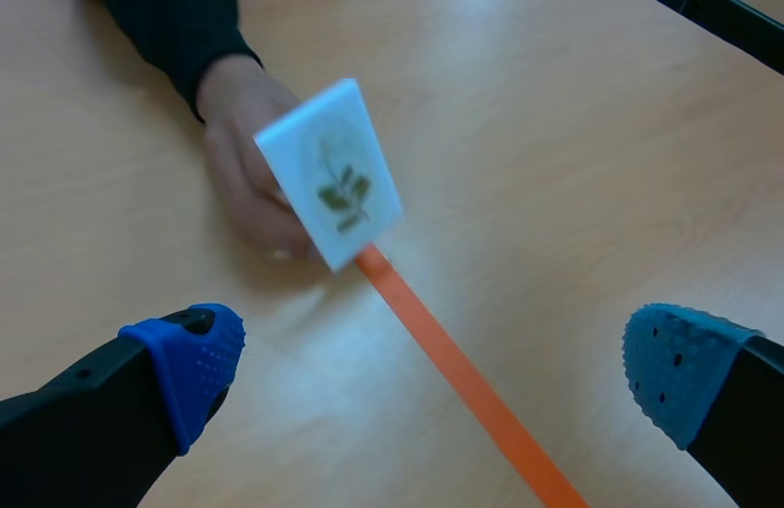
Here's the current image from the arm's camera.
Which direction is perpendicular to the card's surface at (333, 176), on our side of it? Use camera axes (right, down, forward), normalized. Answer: (0.59, 0.35, -0.73)
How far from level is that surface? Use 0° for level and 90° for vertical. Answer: 64 degrees
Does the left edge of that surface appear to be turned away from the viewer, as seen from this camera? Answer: No
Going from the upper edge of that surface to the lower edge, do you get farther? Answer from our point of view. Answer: Yes
